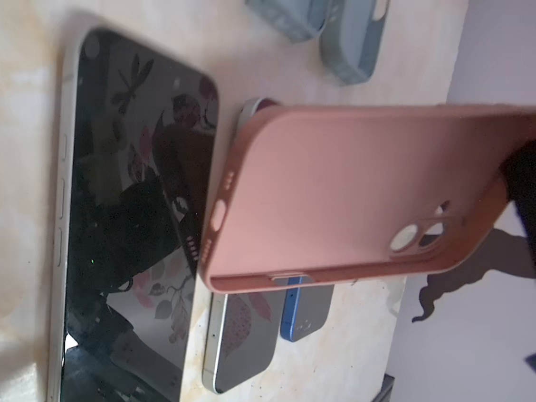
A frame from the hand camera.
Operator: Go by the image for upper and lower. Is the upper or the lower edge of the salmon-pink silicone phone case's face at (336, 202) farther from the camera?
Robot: the lower edge
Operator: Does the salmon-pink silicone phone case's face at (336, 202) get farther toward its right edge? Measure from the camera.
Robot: yes
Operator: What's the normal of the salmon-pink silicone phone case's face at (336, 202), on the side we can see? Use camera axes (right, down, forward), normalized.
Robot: [0.58, 0.48, -0.66]
